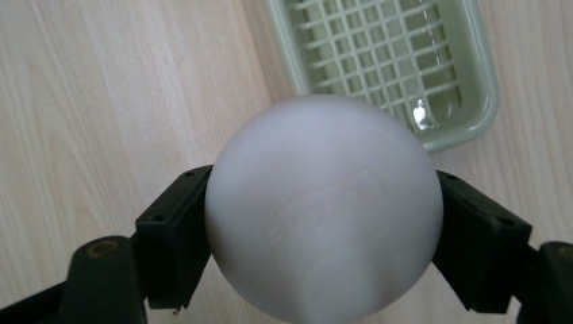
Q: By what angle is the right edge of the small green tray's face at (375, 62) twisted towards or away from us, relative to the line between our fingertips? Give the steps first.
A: Normal (right, down, forward): [-0.05, 0.09, -0.99]
Line between the fingertips: [1.00, 0.01, 0.01]
Result: Towards us by 3°
